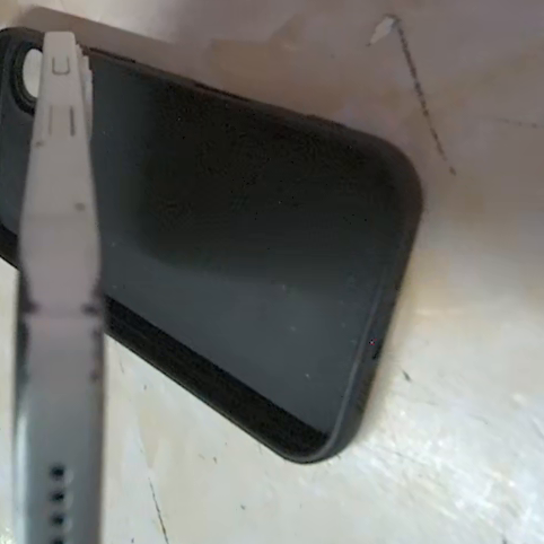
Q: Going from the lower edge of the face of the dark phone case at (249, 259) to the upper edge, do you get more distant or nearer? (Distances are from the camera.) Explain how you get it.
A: Normal (right, down, forward): x=-0.58, y=0.15, z=-0.80
Result: Nearer
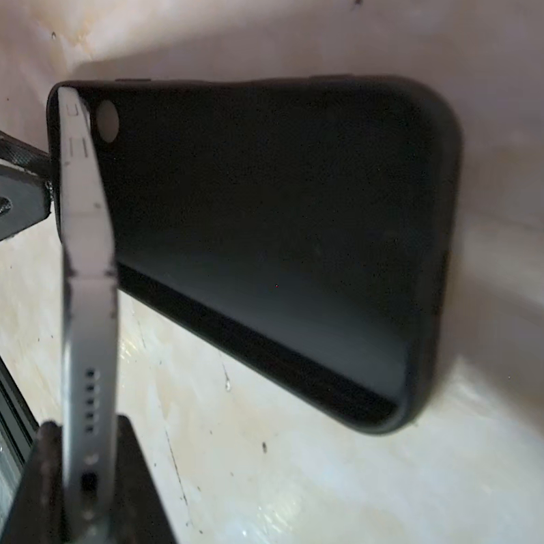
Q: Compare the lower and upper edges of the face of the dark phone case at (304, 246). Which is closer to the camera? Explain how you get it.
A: Normal (right, down, forward): x=-0.58, y=0.29, z=-0.77
Result: The upper edge
